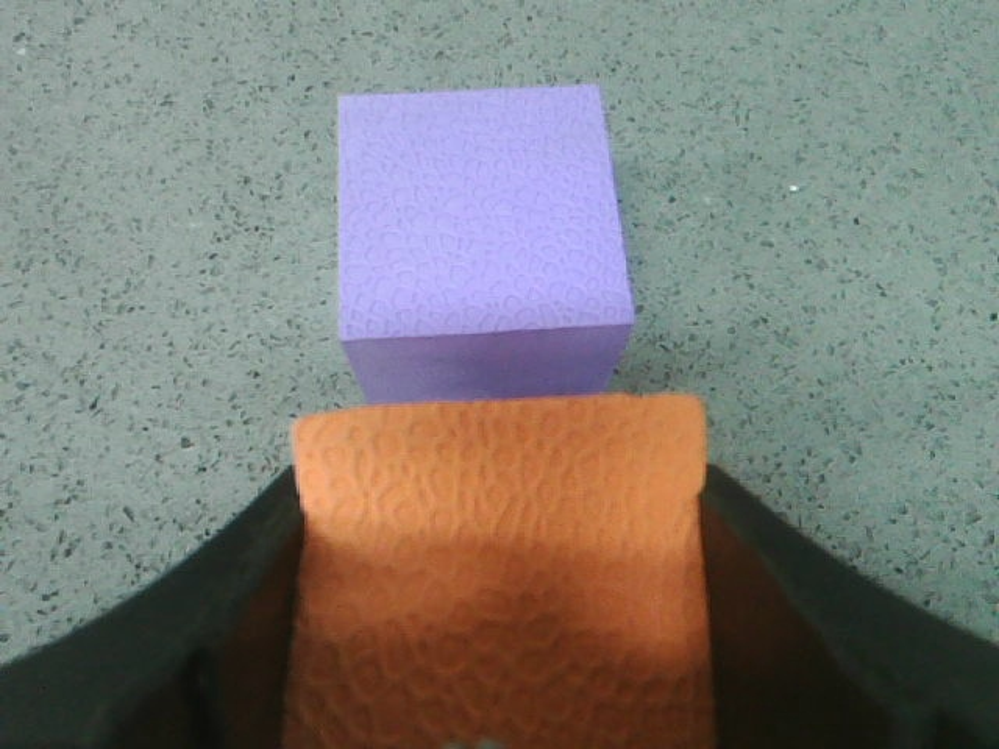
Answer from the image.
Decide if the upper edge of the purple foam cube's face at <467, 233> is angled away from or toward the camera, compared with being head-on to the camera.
away
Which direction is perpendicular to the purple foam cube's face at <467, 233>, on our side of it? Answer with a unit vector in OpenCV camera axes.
(0.01, -0.35, -0.94)
